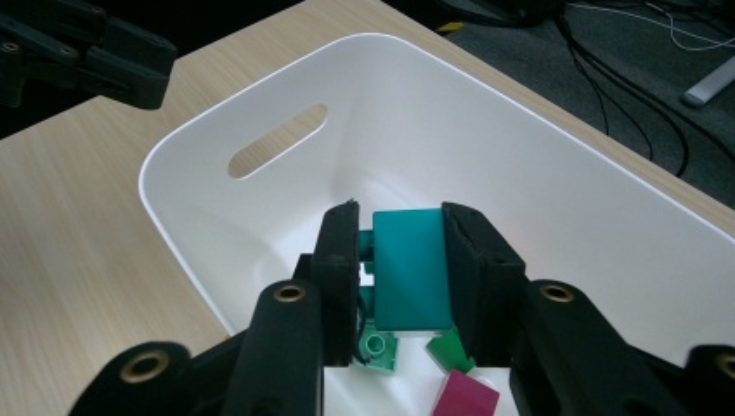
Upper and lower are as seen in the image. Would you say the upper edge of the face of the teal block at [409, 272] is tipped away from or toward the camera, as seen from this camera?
Away
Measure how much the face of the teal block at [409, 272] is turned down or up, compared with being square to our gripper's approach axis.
Up by 38°
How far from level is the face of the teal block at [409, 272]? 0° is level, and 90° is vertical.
13°
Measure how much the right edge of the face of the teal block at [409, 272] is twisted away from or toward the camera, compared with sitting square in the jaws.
Toward by 1°
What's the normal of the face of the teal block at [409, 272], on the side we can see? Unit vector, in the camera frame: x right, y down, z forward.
x=-0.01, y=-0.34, z=-0.94
